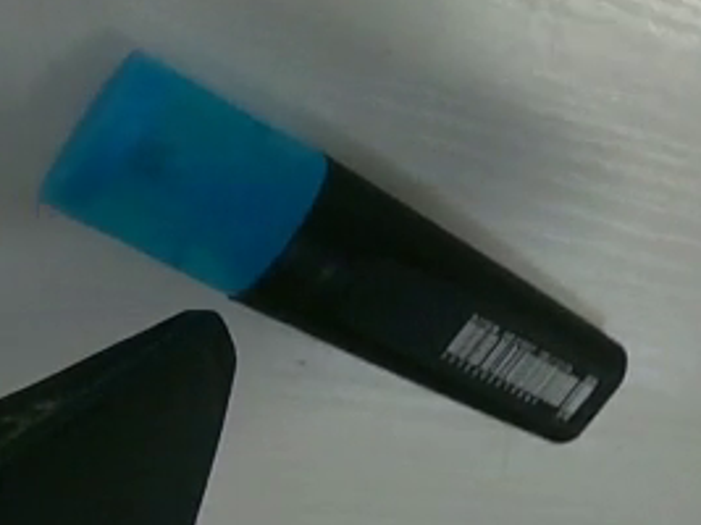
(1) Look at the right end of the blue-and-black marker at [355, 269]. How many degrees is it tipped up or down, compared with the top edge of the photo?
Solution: 27 degrees down
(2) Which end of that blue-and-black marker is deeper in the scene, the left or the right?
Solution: the right end
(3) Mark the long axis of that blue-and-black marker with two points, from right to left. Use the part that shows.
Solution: [610, 401] and [79, 124]
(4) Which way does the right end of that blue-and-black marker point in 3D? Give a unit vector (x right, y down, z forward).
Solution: x=0.80, y=0.43, z=0.42
